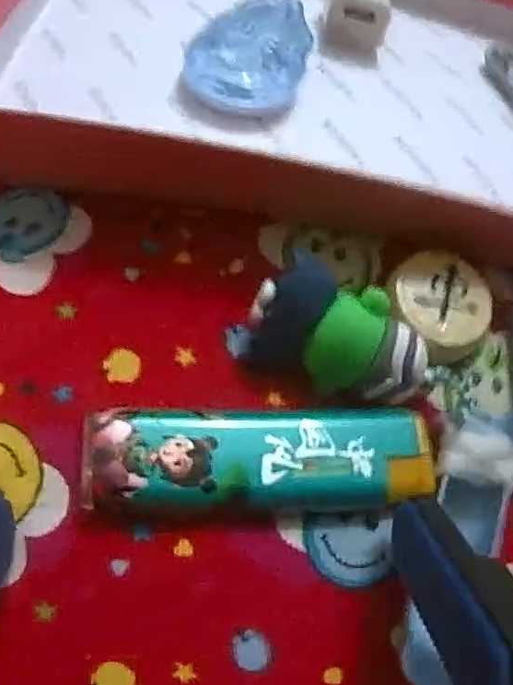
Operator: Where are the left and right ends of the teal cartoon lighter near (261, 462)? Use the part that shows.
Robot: (87, 460) and (434, 457)
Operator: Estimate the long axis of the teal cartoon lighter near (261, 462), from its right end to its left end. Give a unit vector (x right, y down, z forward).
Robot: (-0.98, -0.03, -0.21)
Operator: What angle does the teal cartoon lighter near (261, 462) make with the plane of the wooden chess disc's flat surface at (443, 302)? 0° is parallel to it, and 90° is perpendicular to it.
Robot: 4 degrees
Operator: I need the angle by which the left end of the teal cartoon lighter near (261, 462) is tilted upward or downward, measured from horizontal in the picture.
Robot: 0 degrees
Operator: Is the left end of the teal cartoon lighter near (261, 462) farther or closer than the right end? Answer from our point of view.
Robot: closer
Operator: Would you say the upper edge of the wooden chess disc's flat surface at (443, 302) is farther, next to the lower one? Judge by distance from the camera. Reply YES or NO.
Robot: YES
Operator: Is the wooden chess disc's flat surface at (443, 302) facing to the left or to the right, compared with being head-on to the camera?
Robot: to the right
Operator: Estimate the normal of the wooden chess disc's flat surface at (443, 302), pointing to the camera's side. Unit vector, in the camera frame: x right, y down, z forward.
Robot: (0.13, -0.42, -0.90)
